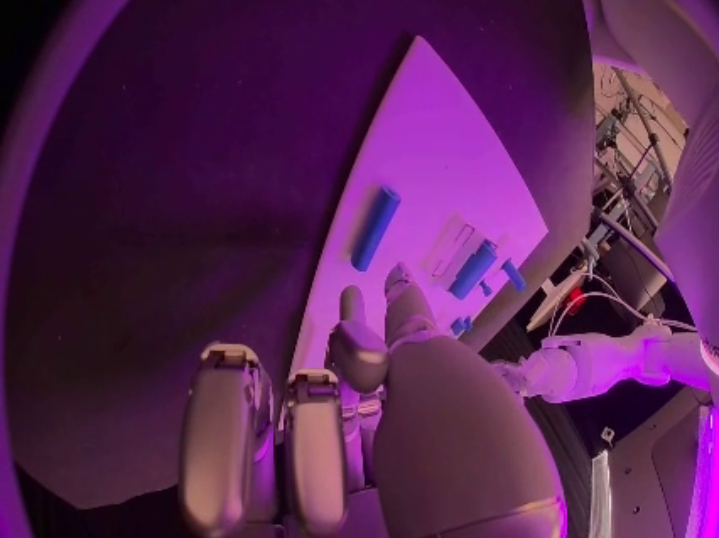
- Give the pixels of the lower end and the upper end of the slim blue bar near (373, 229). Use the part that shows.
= (355, 268) and (392, 190)
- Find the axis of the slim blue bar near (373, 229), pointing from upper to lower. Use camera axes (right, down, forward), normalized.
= [-0.41, 0.74, 0.53]
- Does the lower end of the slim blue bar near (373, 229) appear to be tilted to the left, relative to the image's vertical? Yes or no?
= yes
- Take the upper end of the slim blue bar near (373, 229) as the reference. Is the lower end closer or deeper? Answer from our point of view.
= deeper
